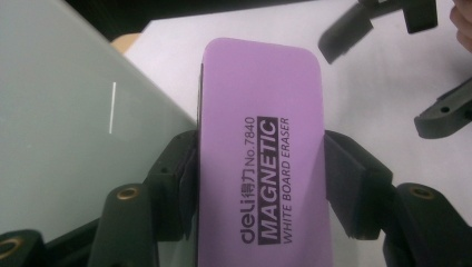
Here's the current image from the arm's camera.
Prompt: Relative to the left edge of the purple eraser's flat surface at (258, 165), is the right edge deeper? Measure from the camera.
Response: yes

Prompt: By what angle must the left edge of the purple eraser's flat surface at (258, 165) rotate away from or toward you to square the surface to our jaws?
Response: turn it away from me by 11 deg

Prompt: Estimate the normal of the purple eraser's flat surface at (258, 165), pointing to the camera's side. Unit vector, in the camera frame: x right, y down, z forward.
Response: [0.20, -0.16, -0.97]

